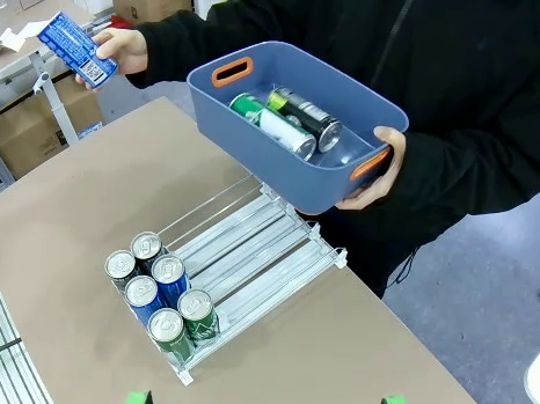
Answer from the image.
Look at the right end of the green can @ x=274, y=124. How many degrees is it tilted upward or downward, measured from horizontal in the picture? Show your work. Ends: right x=313, y=152; left x=234, y=97
Result: 35 degrees down
